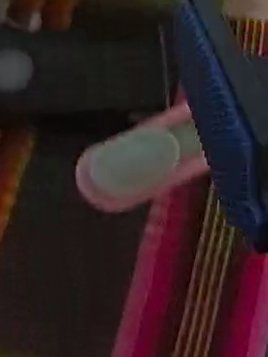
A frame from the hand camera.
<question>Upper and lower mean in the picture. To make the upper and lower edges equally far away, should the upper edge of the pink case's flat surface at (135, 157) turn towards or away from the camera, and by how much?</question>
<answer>Turn it towards the camera by 16 deg.</answer>
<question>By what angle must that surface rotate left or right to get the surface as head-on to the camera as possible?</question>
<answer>Turn it left by 3 deg.</answer>
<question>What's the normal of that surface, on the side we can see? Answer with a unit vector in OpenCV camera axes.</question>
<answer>[0.05, -0.24, -0.97]</answer>
